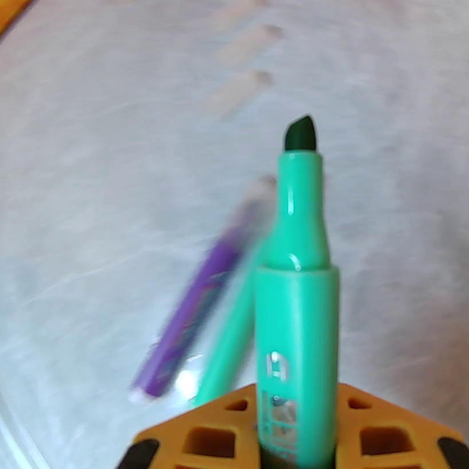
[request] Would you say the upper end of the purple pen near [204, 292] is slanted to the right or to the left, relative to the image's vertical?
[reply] Right
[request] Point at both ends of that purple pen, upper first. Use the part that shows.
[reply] [275, 178] and [137, 403]
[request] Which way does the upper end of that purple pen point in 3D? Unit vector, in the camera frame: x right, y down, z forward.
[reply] x=0.53, y=-0.84, z=0.13
